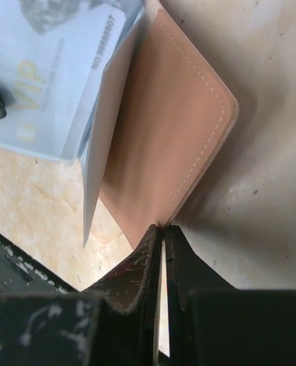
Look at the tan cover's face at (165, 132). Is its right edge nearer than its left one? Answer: yes
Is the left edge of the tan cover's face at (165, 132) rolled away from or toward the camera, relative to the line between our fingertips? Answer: away
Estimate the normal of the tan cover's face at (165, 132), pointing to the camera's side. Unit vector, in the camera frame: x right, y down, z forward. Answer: (-0.78, 0.10, -0.61)
